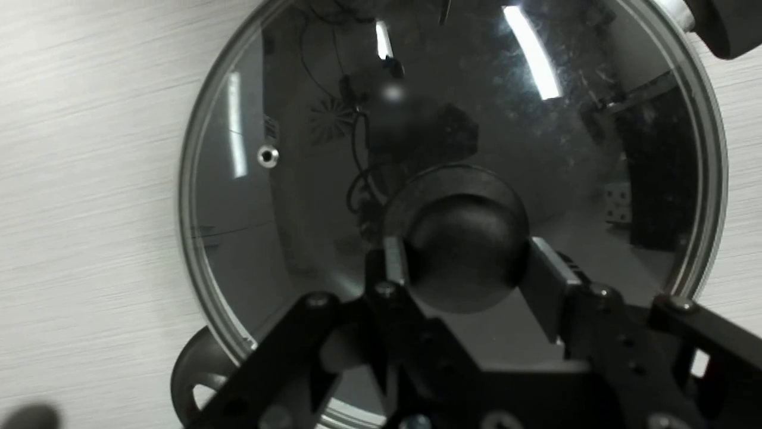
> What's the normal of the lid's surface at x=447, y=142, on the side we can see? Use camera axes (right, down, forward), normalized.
(-0.04, 0.25, -0.97)
